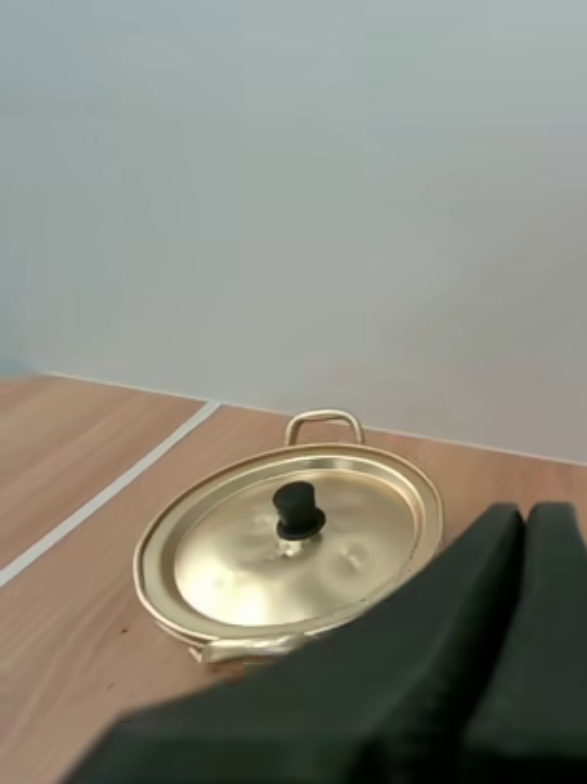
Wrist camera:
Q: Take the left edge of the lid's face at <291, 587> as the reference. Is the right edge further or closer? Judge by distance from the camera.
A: Closer
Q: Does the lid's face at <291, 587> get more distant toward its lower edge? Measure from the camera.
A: No
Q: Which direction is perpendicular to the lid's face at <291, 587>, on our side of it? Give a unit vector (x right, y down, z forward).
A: [-0.15, -0.86, -0.49]
